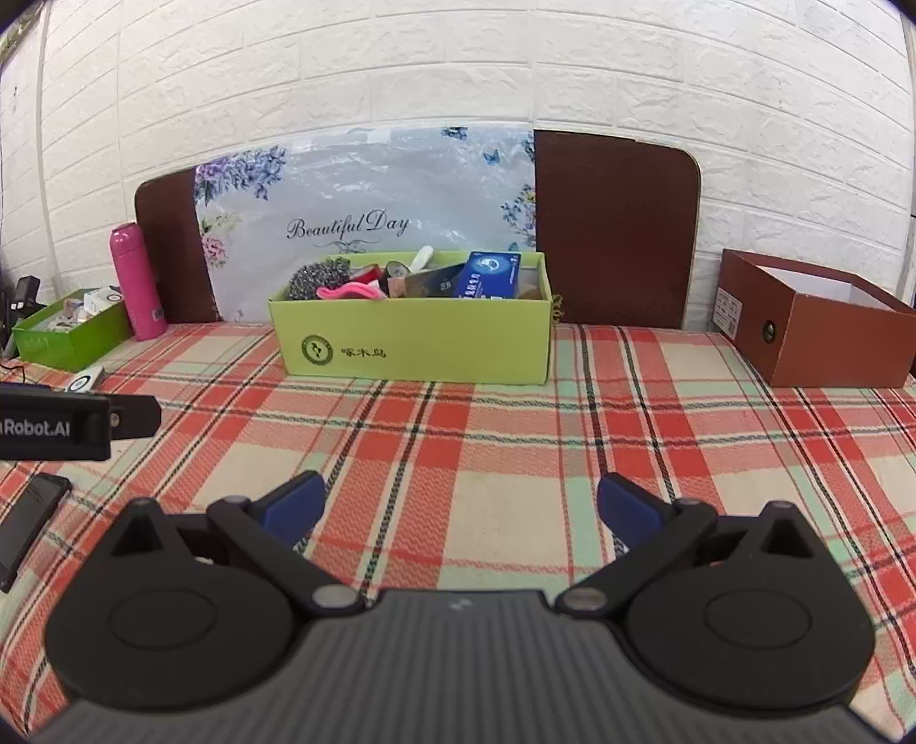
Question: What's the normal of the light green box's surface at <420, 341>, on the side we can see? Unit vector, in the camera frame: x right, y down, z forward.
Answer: [-0.13, 0.55, -0.83]

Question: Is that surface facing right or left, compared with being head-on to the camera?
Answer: Left

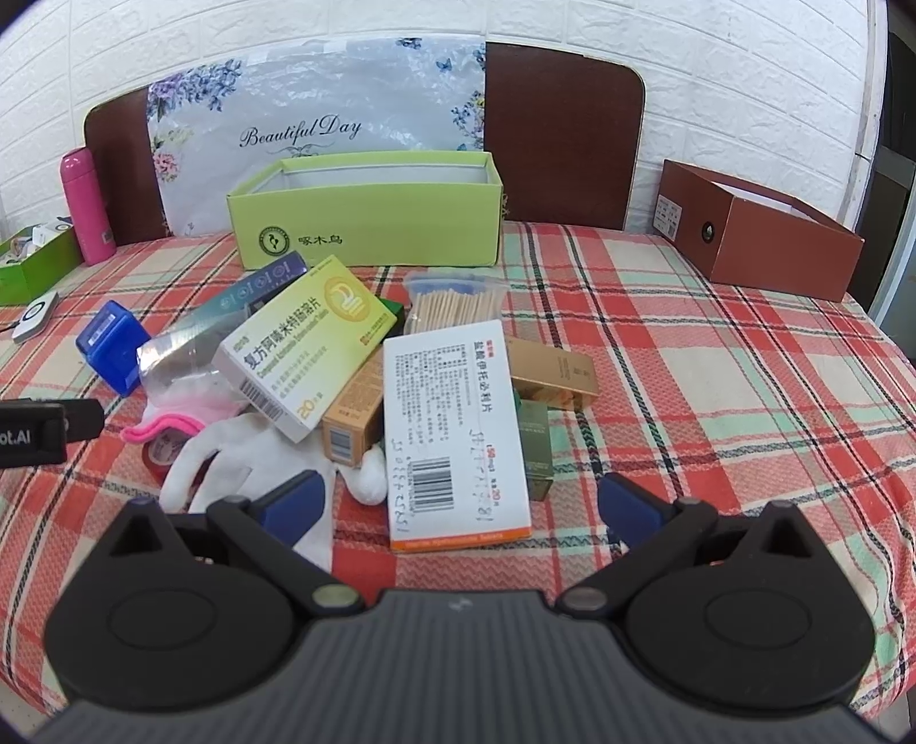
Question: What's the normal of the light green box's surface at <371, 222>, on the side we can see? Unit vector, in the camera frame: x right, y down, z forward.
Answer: [0.00, 0.68, -0.73]

